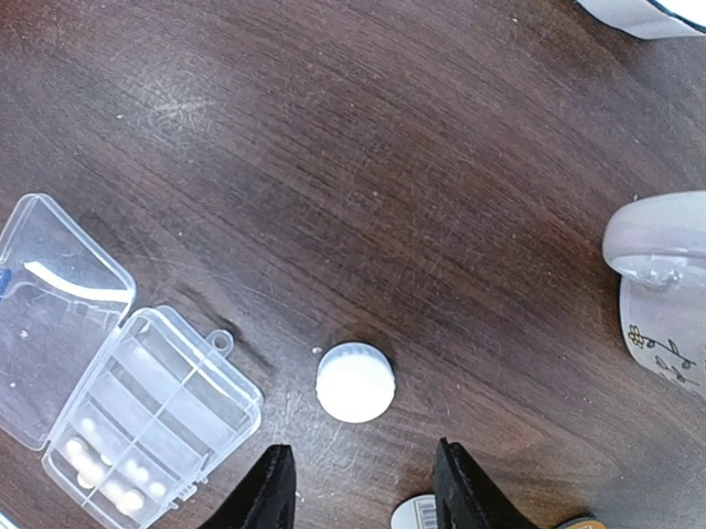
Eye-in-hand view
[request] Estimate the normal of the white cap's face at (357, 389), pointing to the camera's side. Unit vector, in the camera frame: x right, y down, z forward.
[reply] [-0.01, 0.09, -1.00]
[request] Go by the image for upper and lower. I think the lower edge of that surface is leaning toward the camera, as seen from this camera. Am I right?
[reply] nope
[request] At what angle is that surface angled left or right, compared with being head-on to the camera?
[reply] 0°
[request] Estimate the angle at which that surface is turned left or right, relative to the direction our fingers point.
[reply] 1° right
